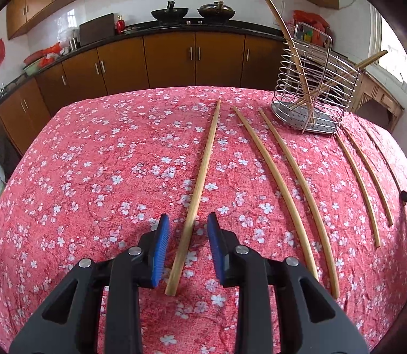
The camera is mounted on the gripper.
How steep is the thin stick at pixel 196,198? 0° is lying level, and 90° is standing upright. 0°
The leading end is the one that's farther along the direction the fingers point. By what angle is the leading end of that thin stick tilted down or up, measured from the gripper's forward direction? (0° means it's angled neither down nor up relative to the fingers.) Up by 37°
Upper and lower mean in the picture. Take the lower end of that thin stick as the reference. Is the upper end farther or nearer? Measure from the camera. Farther
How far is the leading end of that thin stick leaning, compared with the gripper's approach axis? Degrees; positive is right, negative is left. 17
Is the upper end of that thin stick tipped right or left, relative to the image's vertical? Right
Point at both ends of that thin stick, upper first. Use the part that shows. 220,99 and 169,295
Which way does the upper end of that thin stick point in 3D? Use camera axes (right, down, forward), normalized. (0.19, -0.77, 0.61)
